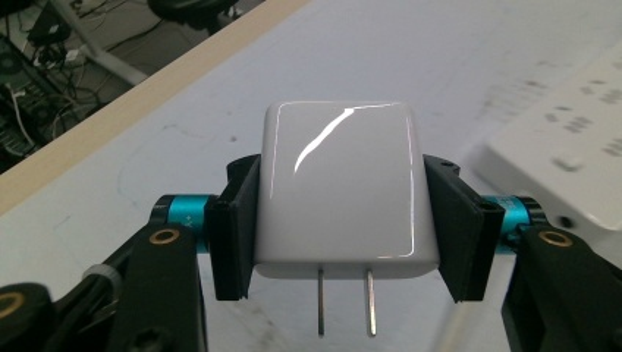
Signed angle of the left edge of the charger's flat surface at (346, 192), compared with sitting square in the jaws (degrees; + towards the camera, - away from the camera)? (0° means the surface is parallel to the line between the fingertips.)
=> -3
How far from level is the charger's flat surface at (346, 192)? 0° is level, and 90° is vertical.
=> 8 degrees
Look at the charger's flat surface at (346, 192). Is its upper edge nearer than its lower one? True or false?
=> False
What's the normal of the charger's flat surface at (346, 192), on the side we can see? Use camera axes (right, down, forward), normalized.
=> (-0.05, -0.44, -0.89)
